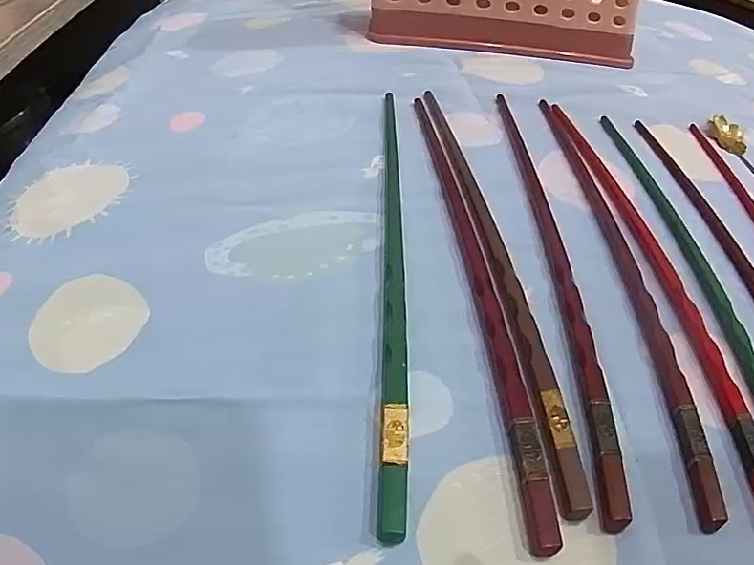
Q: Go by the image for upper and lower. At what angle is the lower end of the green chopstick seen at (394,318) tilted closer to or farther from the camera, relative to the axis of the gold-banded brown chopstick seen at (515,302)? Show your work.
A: Ends: lower (392,544); upper (387,93)
Axis, upper to lower (right, down, forward): x=-0.01, y=0.68, z=-0.74
Other ends: lower (582,520); upper (424,92)
Other axis, upper to lower: x=0.11, y=0.68, z=-0.73
Result: closer to the camera by 1 deg
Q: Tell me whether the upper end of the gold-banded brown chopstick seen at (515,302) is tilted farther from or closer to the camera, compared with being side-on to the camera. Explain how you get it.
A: Ends: upper (424,92); lower (582,520)
Axis, lower to upper (right, down, forward): x=-0.11, y=-0.68, z=0.73
Result: farther from the camera
